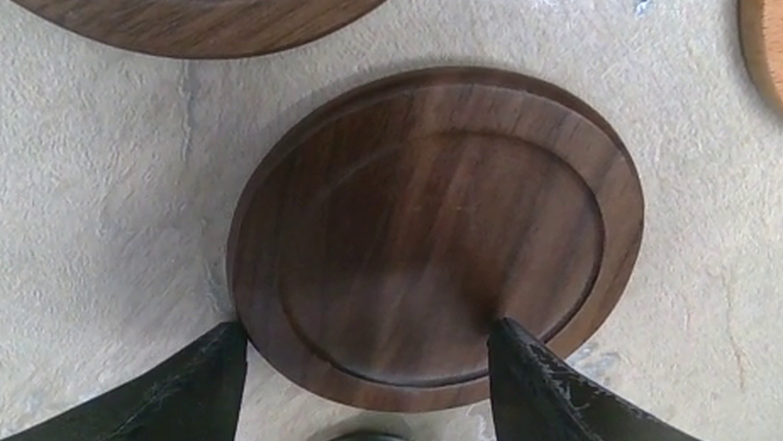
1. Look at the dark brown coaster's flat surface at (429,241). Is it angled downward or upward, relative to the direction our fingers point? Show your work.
Normal (right, down, forward): [0.14, 0.56, -0.82]
Fingers: [0.01, -0.73, 0.68]
Result: Up.
